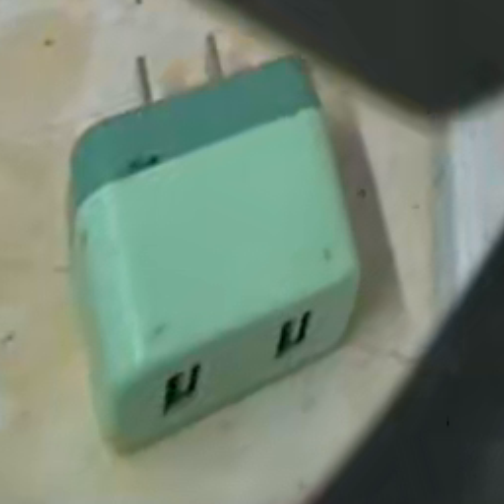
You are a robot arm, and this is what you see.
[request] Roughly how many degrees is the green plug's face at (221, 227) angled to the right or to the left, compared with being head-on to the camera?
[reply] 4° right.
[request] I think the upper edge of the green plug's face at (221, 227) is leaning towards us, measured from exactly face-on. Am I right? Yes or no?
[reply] No.
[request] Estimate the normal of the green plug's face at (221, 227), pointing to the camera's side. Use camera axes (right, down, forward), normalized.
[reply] (0.07, -0.45, -0.89)
